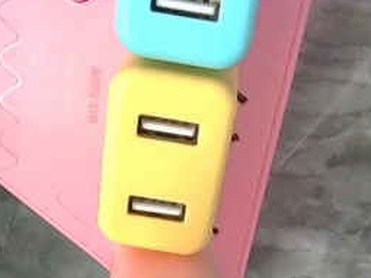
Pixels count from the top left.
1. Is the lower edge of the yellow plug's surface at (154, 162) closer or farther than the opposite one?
Farther.
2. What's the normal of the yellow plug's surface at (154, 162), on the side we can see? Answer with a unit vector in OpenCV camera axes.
[-0.08, 0.39, -0.92]
